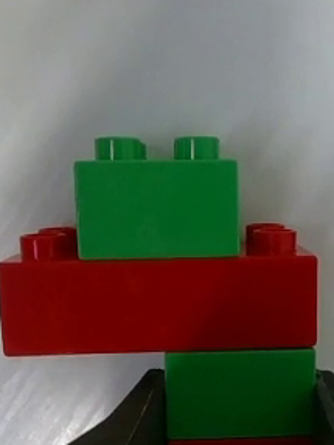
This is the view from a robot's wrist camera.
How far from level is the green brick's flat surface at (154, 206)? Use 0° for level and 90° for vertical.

6 degrees

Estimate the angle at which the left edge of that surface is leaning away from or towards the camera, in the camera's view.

7 degrees away

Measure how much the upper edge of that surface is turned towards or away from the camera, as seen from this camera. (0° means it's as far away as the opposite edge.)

3 degrees away

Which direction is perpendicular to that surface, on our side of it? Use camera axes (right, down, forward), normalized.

[-0.10, -0.02, -0.99]

